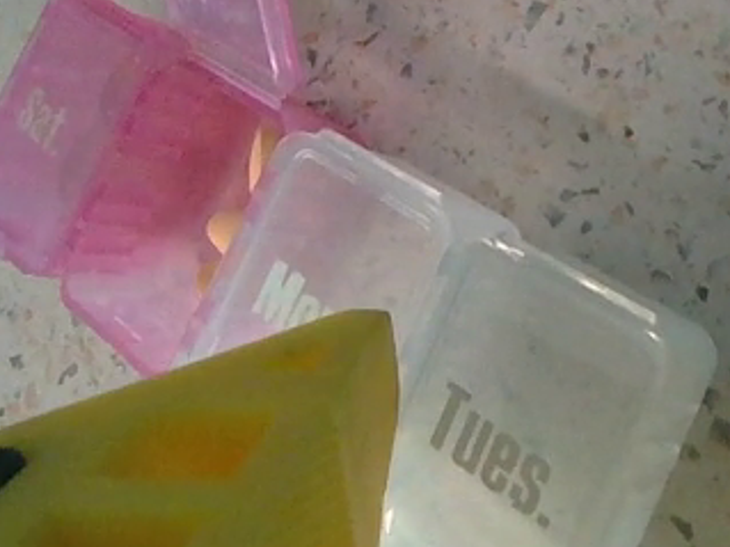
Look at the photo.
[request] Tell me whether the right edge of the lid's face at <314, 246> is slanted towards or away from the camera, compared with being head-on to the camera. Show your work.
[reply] Normal (right, down, forward): x=-0.59, y=-0.04, z=-0.81
Result: Towards.
